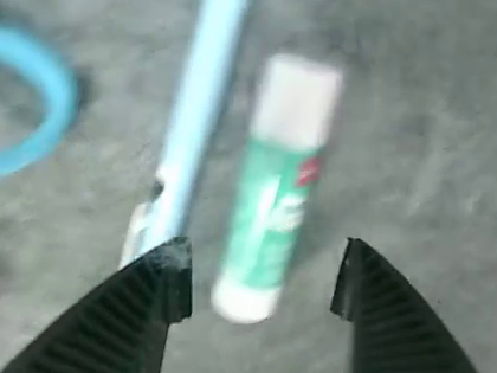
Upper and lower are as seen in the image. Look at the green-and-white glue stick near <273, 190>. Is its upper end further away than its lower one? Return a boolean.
false
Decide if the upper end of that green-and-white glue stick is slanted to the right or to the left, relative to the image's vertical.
right
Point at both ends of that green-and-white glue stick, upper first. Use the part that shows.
<307, 59> and <239, 323>
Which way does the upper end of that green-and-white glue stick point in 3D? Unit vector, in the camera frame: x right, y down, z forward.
(0.22, -0.92, -0.33)
